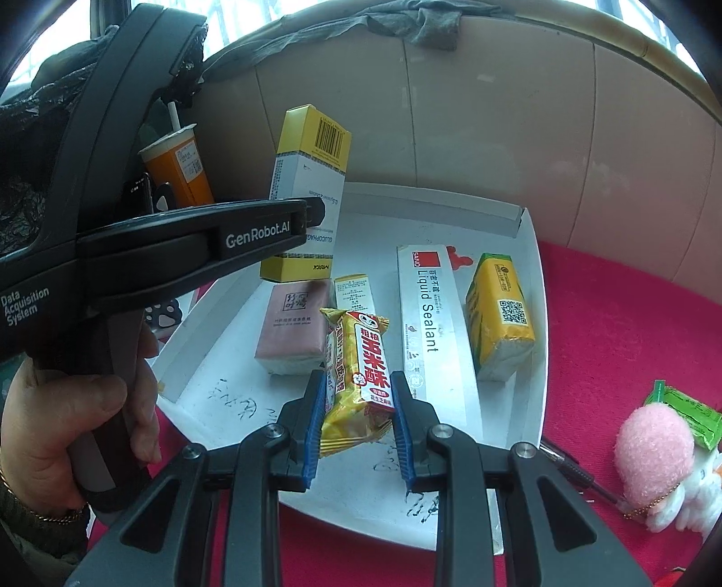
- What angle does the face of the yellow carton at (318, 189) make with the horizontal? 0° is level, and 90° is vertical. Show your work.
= Normal (right, down, forward): x=0.84, y=0.21, z=-0.50
Up: x=-0.11, y=-0.69, z=-0.71
Result: 83 degrees
